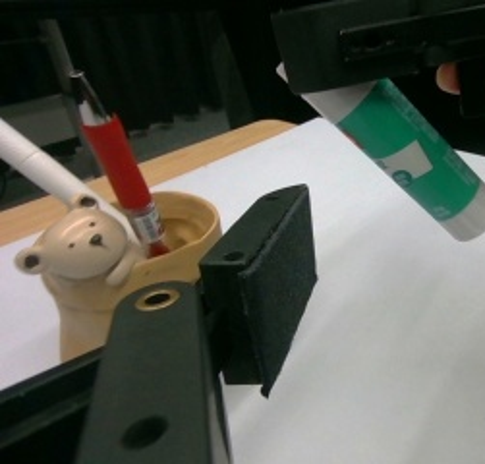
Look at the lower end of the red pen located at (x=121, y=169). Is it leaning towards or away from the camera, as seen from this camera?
Away.
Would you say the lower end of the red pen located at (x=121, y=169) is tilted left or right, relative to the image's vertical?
Right.
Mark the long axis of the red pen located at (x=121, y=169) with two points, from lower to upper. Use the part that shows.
(x=163, y=254) and (x=73, y=71)
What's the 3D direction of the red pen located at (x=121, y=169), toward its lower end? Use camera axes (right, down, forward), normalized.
x=0.18, y=0.70, z=0.69
